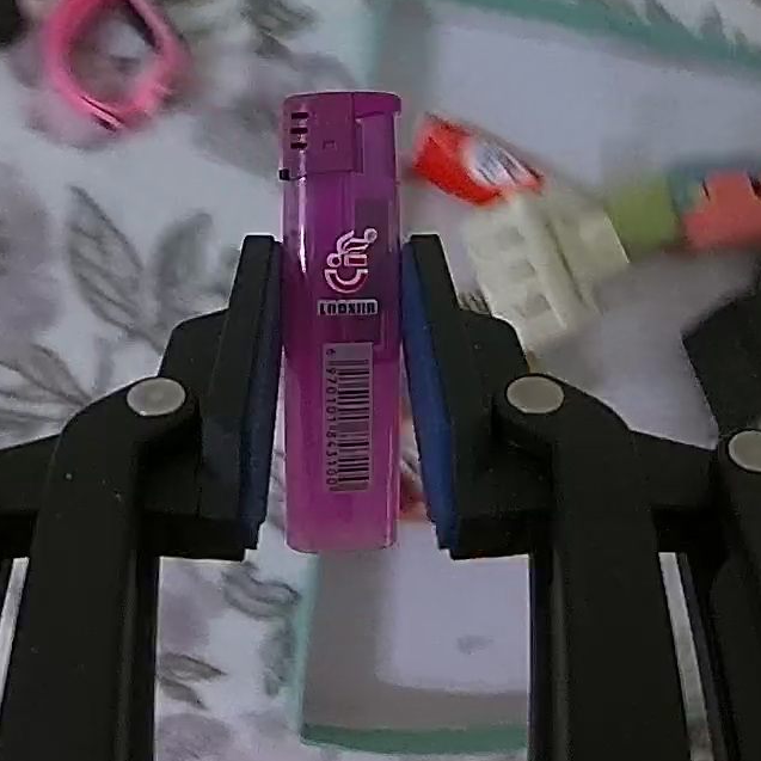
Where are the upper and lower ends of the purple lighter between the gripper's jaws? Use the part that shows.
x=341, y=92 and x=340, y=551
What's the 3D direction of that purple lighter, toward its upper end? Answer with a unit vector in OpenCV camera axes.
x=0.00, y=-0.97, z=-0.23
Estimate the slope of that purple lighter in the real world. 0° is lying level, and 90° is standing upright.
19 deg.
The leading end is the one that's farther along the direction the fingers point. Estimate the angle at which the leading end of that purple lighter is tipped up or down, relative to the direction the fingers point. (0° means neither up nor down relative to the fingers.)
Up by 64 deg.
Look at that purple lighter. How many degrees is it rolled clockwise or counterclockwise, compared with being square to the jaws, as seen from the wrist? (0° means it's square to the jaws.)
0 deg.
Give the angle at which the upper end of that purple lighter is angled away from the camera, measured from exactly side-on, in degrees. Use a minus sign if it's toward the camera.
-10
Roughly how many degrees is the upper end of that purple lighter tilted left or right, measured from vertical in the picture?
0 deg.
